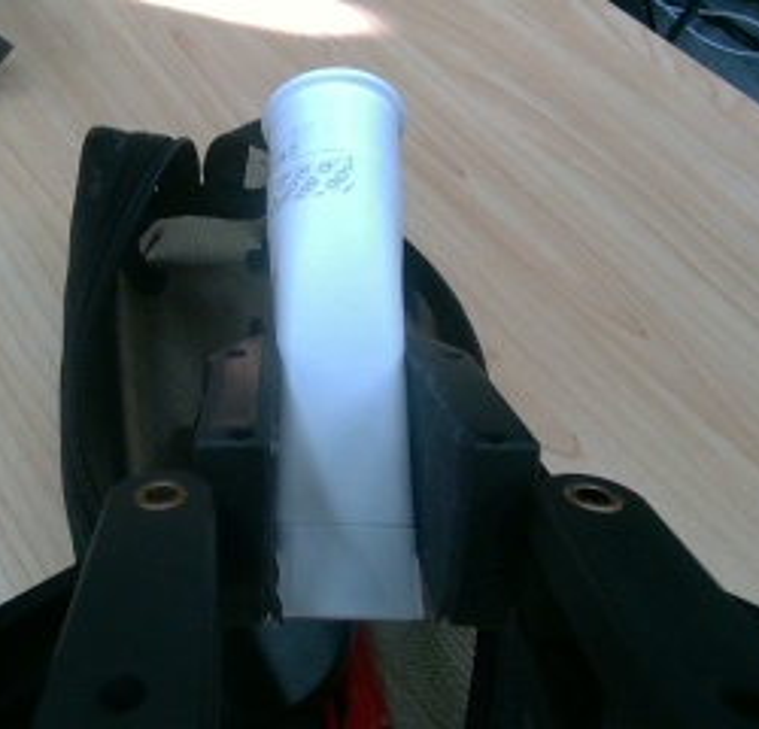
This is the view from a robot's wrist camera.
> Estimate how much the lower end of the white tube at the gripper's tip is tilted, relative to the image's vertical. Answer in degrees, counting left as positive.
-3
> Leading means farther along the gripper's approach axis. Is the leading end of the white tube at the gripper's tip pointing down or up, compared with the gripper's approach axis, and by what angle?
54° up
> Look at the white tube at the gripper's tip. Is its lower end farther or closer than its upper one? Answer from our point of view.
closer
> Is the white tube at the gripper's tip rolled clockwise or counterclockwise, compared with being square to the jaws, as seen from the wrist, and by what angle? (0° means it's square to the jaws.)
1° counterclockwise
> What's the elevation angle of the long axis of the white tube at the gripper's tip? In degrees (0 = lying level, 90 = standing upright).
13°
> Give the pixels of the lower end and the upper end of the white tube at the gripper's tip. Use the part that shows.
(x=354, y=618) and (x=326, y=70)
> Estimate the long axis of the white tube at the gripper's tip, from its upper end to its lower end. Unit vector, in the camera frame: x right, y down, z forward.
[0.06, 0.95, -0.31]
